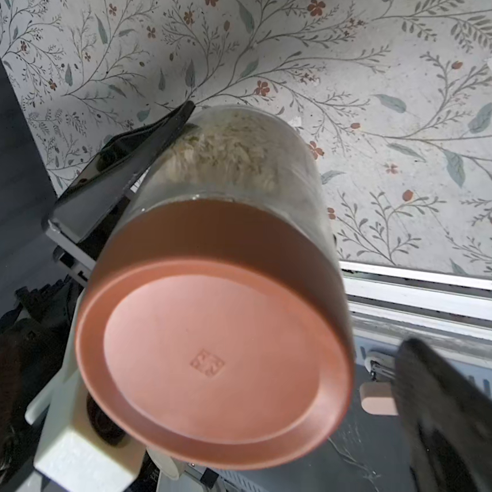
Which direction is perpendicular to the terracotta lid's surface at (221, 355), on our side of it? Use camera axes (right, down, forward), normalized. (-0.08, 0.60, -0.79)
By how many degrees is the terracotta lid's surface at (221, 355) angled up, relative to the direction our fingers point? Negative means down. 3
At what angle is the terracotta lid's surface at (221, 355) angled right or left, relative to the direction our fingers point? 9 deg left
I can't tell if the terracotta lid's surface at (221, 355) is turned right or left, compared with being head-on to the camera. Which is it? Left
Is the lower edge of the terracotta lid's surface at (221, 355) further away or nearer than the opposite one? Further away
